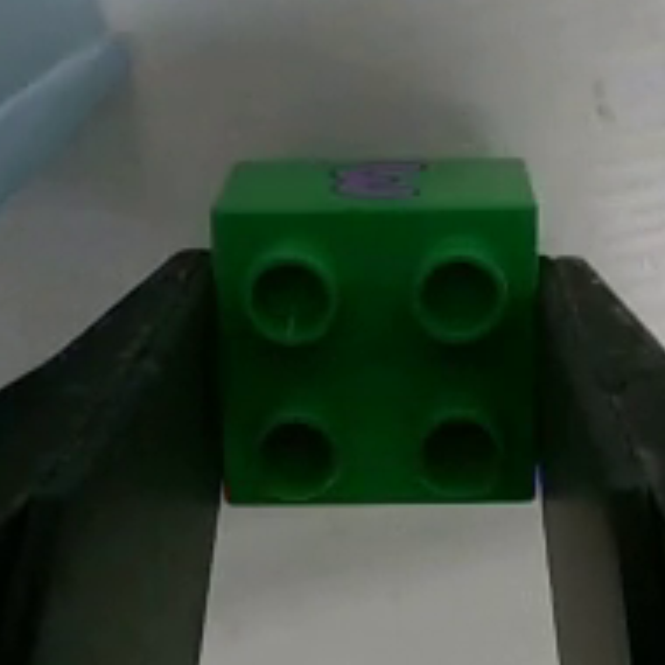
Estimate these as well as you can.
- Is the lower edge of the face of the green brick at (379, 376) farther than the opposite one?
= Yes.
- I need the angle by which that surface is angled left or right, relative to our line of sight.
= 0°.
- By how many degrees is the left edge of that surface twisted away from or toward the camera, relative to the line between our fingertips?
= 2° toward the camera.
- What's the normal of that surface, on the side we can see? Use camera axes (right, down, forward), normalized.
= x=-0.04, y=0.36, z=-0.93
